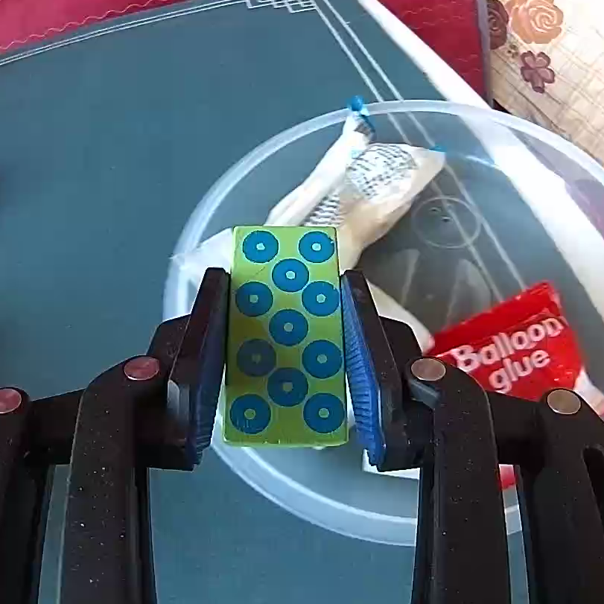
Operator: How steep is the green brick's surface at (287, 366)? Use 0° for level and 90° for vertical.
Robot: 17 degrees
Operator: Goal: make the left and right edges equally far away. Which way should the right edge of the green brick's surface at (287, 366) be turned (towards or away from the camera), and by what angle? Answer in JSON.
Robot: {"turn": "towards", "degrees": 1}
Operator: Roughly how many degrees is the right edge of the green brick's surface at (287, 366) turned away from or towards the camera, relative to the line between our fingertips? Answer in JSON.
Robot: {"direction": "none", "degrees": 0}
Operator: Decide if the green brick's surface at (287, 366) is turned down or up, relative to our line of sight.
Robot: up
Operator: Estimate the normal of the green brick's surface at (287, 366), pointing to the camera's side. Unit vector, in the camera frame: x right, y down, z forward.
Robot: (0.05, -0.28, -0.96)
